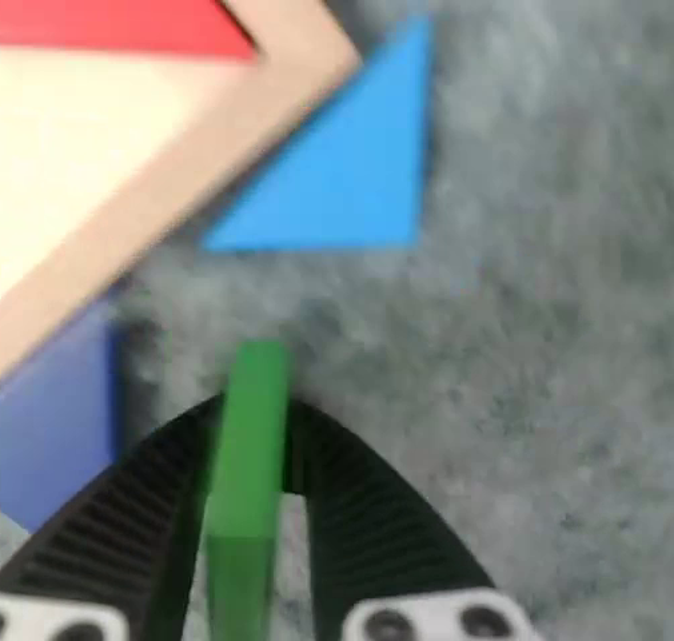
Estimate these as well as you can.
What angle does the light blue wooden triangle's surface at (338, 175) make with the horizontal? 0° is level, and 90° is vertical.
3°

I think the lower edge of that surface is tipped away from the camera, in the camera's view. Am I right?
yes

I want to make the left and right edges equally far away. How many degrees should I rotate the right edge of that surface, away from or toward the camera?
turn it 1° toward the camera

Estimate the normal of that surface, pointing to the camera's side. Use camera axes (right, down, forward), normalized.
[0.02, 0.43, -0.90]

